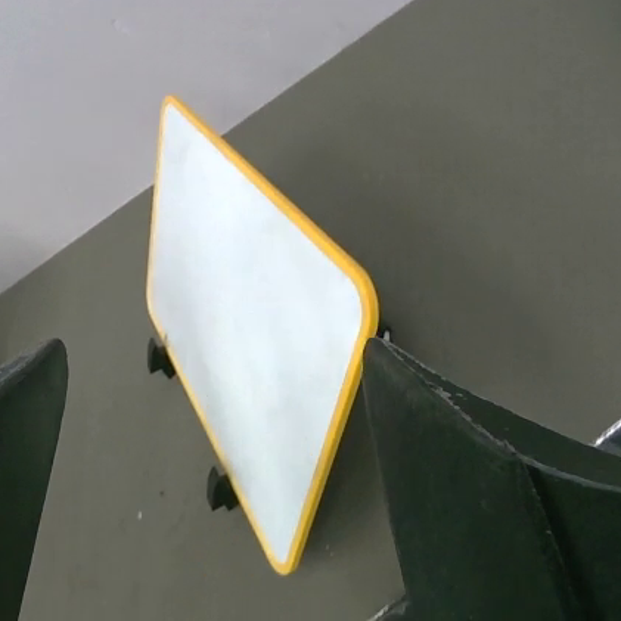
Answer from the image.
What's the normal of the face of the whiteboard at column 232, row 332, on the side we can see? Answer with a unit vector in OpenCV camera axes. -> x=-0.84, y=0.13, z=-0.53
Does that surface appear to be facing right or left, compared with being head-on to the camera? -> left
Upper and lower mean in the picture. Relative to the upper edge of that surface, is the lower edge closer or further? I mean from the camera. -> further
